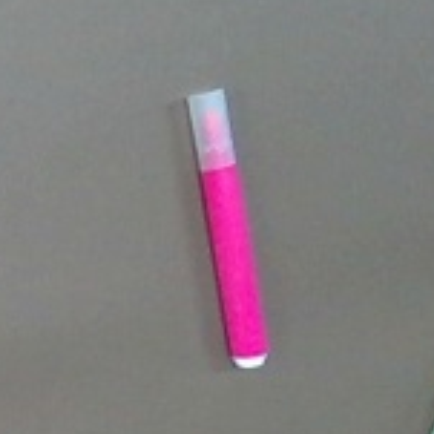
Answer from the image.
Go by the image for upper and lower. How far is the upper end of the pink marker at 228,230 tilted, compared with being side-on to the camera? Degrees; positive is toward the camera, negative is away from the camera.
10
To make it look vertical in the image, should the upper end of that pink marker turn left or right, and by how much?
turn it right by 10°
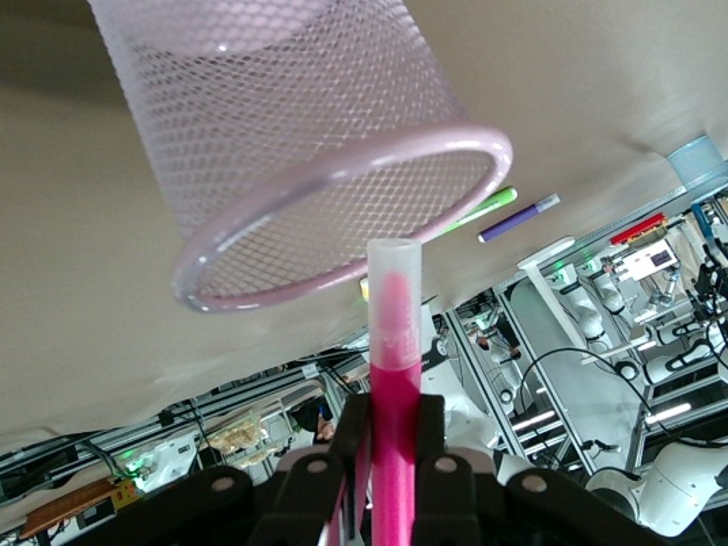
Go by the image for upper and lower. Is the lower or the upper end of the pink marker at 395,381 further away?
lower
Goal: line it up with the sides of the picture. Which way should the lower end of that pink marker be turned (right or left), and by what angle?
0°
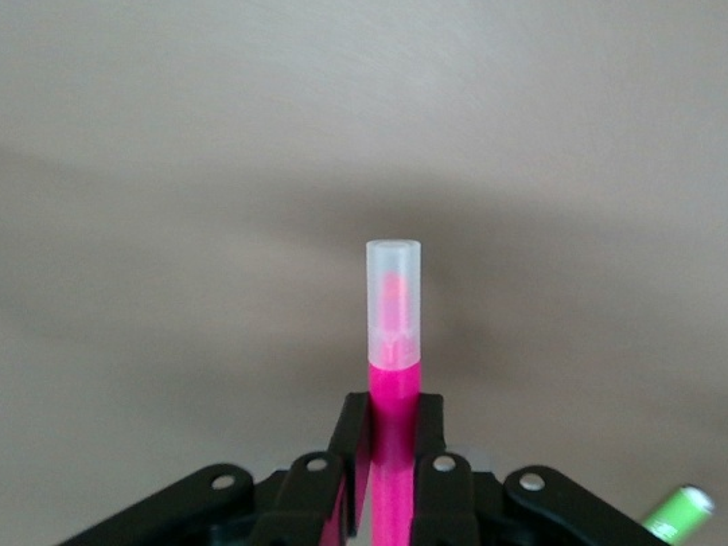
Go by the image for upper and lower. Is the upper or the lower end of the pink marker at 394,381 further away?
lower
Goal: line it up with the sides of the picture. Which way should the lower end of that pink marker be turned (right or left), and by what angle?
turn it right by 1°
